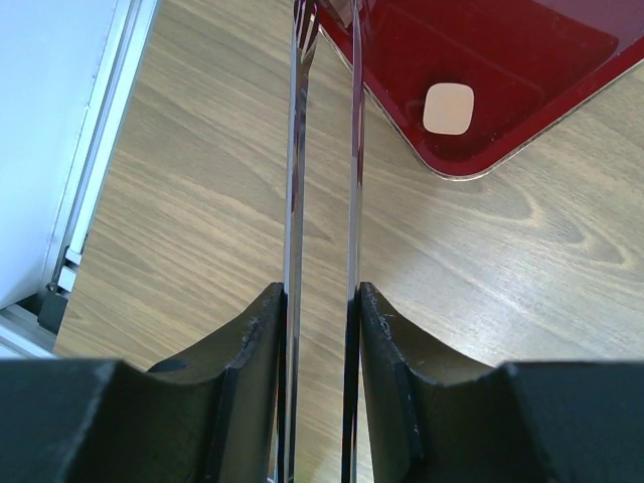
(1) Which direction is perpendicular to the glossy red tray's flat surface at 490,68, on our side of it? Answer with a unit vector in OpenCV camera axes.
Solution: (-0.20, 0.20, -0.96)
